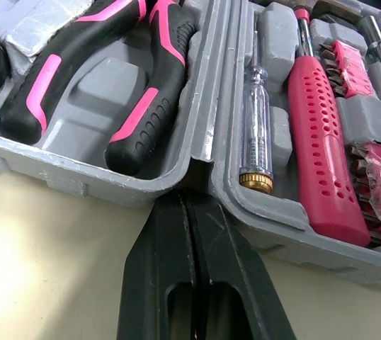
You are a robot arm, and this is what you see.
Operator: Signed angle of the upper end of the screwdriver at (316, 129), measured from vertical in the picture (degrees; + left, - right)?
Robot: 9
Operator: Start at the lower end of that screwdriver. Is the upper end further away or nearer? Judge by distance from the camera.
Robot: further away
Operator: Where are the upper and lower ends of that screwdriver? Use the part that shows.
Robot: (298, 9) and (333, 246)
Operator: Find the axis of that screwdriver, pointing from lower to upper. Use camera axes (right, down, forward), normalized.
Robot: [0.15, -0.79, 0.60]
